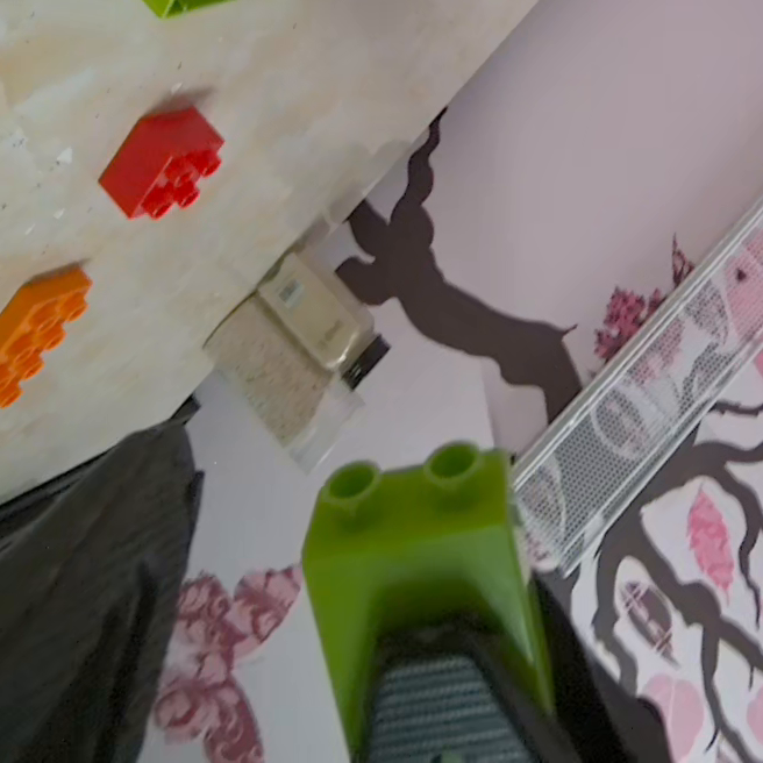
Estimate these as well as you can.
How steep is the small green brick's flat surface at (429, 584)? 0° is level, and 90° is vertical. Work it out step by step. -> Normal (right, down, forward): x=-0.05, y=0.55, z=-0.83
Up: x=0.71, y=0.70, z=-0.01
Result: 69 degrees
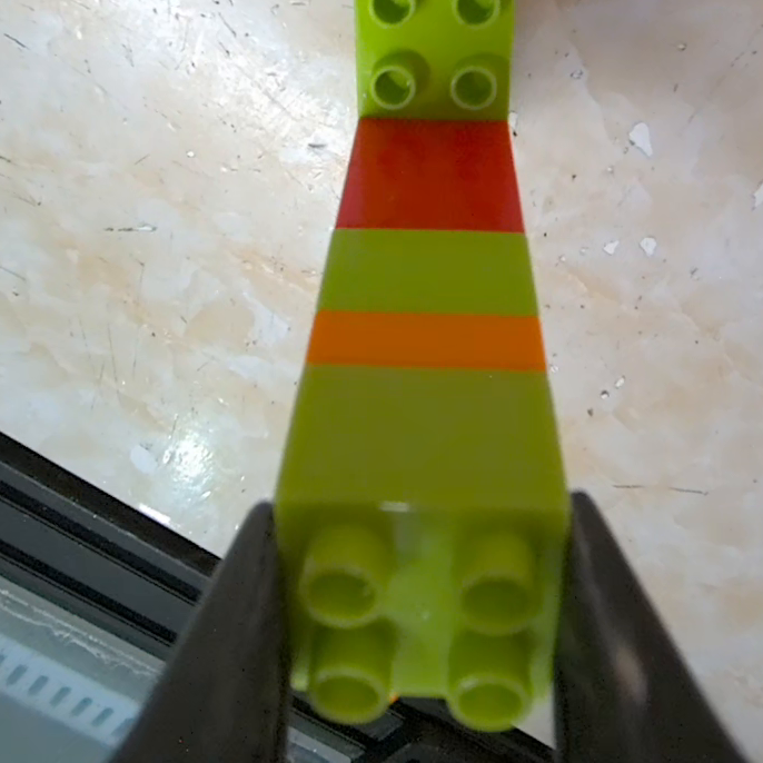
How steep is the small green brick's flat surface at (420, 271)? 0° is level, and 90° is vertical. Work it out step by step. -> Normal (right, down, forward): x=-0.03, y=-0.70, z=-0.71
Up: x=-0.08, y=0.68, z=-0.73
Result: 88 degrees
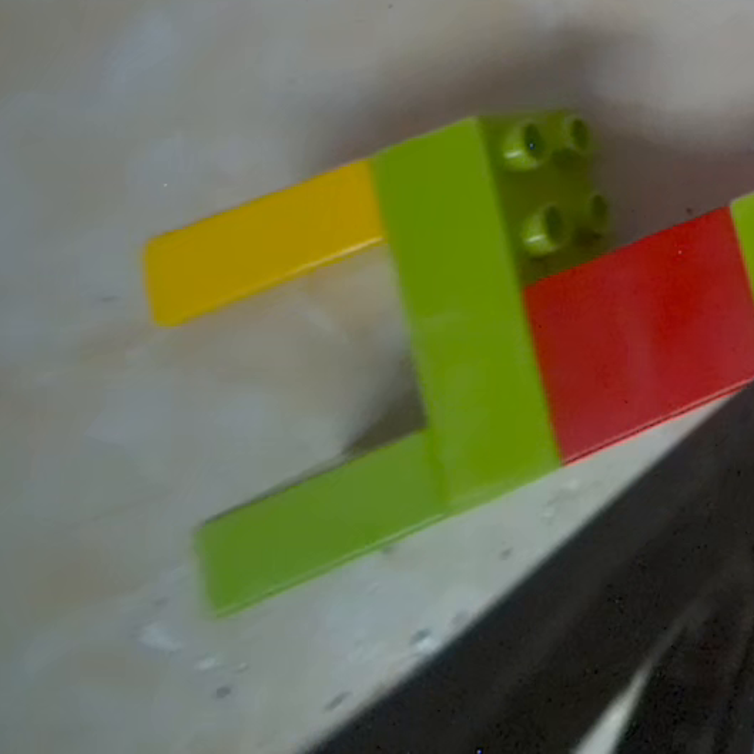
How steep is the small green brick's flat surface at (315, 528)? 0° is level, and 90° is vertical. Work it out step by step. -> Normal (right, down, forward): x=-0.61, y=0.24, z=-0.76
Up: x=-0.57, y=0.17, z=-0.81
Result: 6 degrees
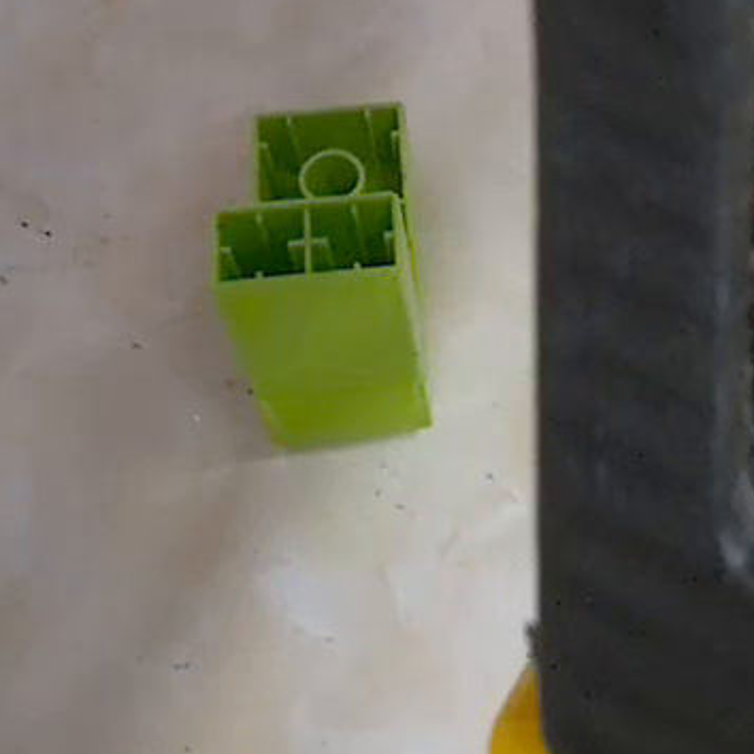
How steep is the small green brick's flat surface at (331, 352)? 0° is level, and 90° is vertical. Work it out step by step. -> Normal (right, down, forward): x=0.06, y=0.88, z=-0.47
Up: x=-0.12, y=-0.47, z=-0.88
Result: 90 degrees
